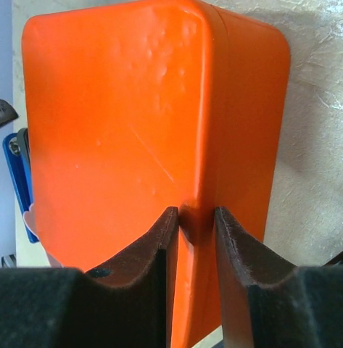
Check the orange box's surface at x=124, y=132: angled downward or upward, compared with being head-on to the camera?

Down

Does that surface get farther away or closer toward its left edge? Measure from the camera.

Farther away

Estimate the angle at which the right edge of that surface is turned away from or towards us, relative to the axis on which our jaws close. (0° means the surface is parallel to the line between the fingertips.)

42 degrees towards

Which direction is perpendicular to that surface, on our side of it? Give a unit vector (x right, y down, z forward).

x=-0.73, y=0.18, z=-0.66

